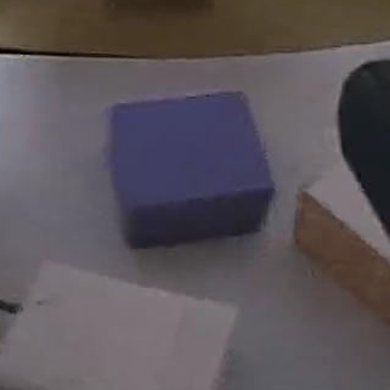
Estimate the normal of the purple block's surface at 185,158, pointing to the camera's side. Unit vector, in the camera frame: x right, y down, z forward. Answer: [0.11, -0.57, -0.82]
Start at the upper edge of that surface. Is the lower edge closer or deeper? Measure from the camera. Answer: closer
